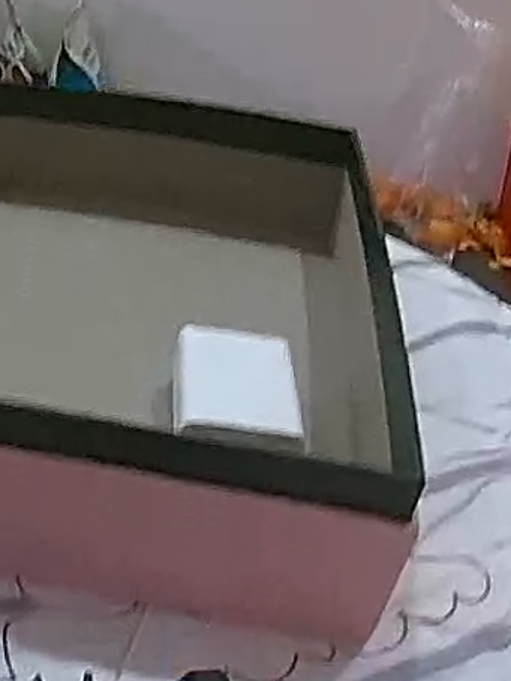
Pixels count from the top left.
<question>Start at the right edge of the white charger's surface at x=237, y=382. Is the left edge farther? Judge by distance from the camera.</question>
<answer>no</answer>
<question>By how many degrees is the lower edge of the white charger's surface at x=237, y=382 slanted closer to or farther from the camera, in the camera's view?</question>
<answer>closer to the camera by 53°</answer>
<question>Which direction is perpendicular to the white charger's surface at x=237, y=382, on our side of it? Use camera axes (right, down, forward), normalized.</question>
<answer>x=0.17, y=-0.81, z=-0.55</answer>
